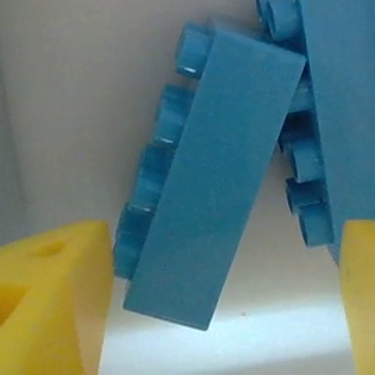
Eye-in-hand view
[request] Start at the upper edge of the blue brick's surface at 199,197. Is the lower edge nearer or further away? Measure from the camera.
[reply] further away
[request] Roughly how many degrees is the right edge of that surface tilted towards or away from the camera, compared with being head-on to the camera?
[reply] 0°
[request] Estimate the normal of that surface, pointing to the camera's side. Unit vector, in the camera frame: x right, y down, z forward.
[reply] [-0.02, 0.42, -0.91]
